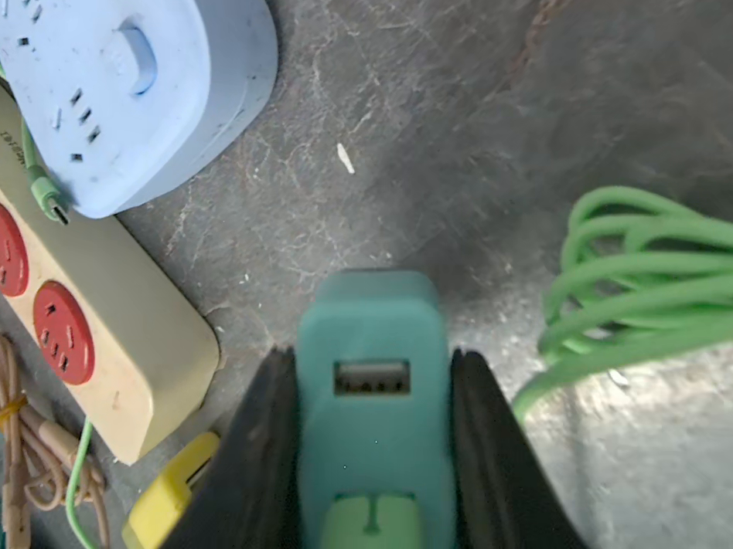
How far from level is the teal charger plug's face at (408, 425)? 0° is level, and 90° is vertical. 29°
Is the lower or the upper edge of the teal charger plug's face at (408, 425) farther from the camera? the lower edge
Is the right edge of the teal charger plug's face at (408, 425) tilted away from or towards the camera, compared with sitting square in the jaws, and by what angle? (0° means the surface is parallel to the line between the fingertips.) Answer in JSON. {"direction": "towards", "degrees": 4}
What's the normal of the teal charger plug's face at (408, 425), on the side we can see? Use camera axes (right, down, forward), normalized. x=-0.09, y=0.28, z=-0.96
